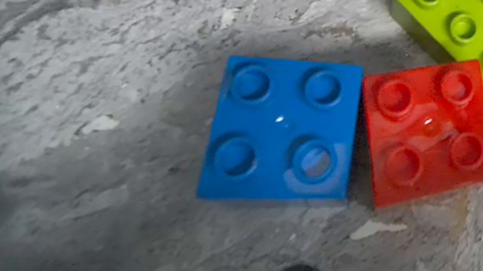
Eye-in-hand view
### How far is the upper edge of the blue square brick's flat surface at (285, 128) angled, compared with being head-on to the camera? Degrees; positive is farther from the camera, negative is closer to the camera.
8

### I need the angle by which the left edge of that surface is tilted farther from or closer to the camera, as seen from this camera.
6 degrees farther

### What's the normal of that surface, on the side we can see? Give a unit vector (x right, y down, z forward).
[-0.16, -0.13, -0.98]

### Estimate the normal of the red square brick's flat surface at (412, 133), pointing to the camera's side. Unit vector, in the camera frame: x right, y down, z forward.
[-0.12, -0.15, -0.98]

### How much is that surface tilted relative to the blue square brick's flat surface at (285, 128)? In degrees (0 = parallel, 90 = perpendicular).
2 degrees

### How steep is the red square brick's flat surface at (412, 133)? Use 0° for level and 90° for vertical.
4 degrees

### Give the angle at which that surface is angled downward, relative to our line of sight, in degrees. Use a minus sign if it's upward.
-8

